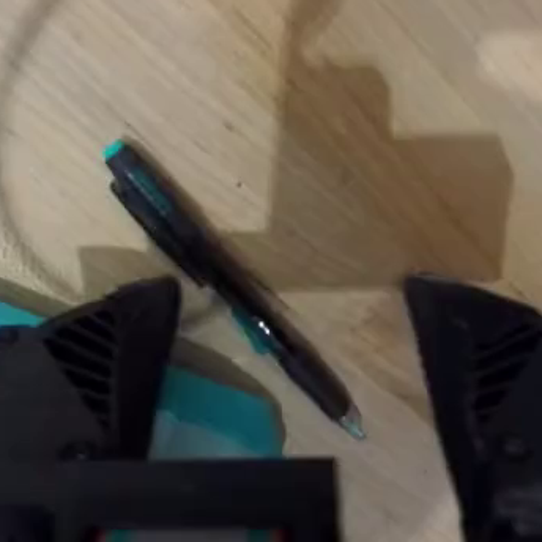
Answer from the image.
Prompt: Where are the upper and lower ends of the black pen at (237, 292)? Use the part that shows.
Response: (106, 149) and (367, 434)

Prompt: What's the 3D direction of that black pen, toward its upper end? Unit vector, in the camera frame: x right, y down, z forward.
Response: x=-0.61, y=-0.71, z=-0.35

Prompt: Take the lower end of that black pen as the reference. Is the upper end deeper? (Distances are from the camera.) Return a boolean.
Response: false

